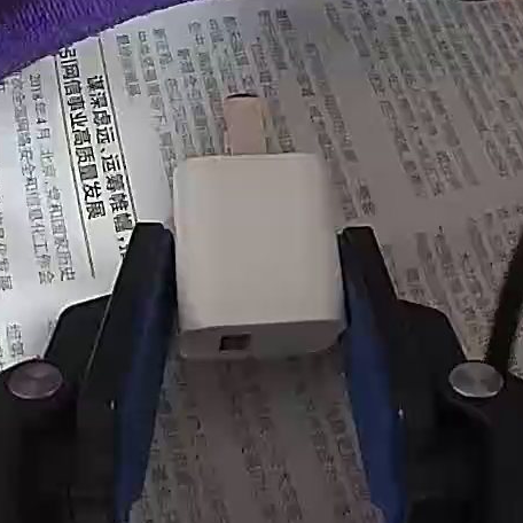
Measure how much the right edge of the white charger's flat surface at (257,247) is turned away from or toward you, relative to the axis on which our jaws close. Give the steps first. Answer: Normal (right, down, forward): (0.11, -0.24, -0.96)
Line between the fingertips: (1.00, 0.00, 0.03)
Result: 5 degrees away from me
